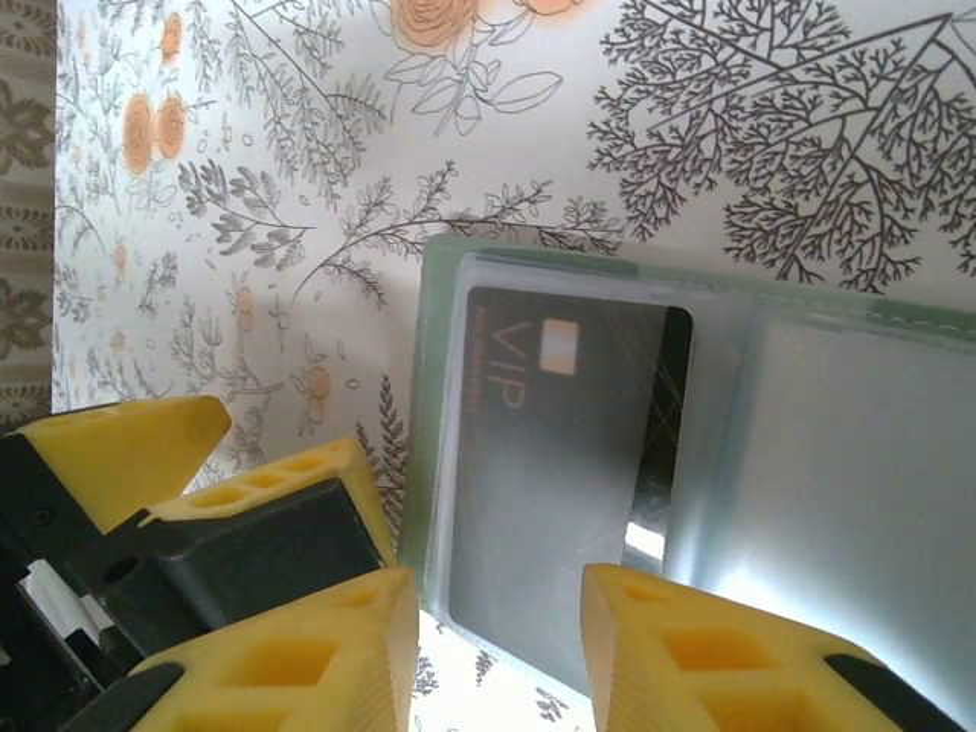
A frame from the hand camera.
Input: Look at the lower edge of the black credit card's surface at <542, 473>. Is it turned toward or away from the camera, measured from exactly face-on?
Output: away from the camera
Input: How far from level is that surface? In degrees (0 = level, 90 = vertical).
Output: 3 degrees
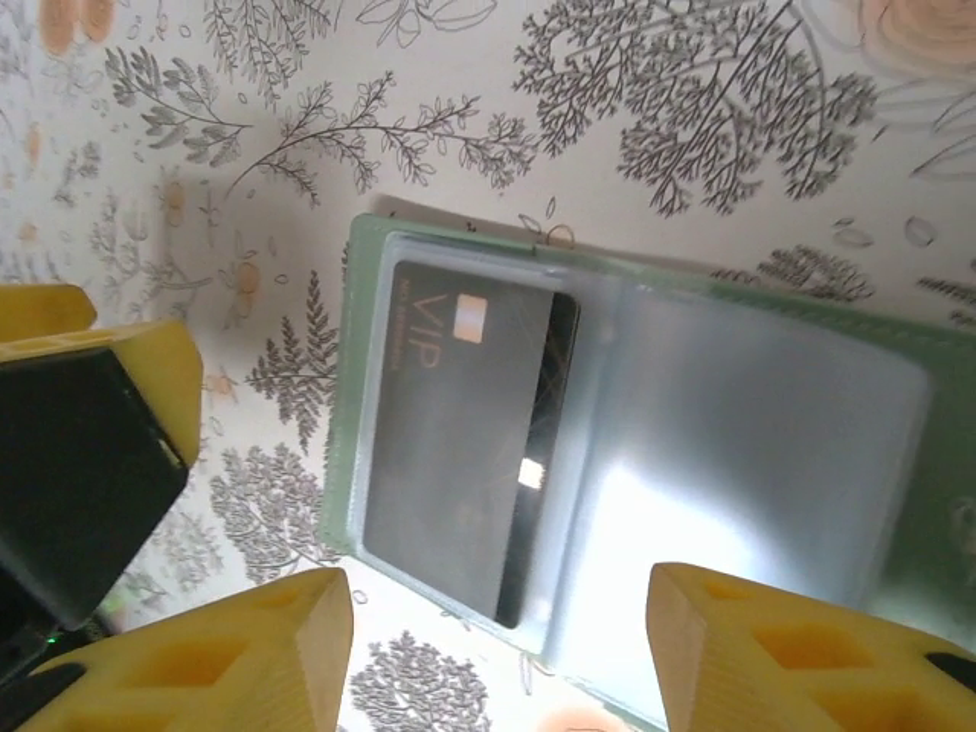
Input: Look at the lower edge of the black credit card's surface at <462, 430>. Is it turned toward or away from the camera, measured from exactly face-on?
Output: away from the camera
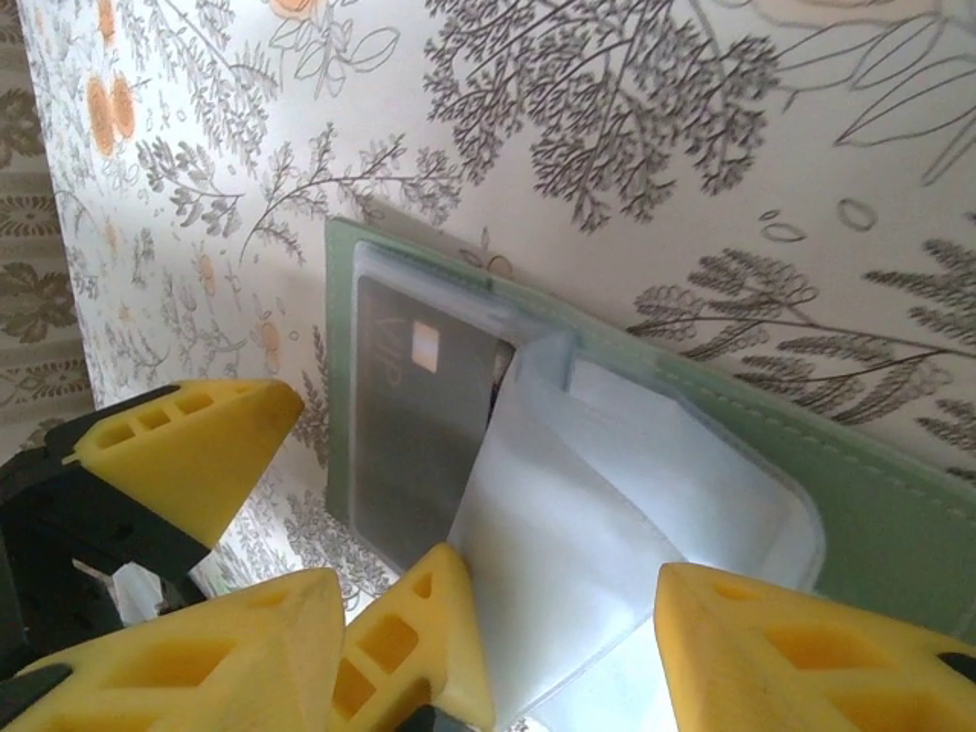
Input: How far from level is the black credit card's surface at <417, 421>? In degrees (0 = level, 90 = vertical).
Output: 2 degrees
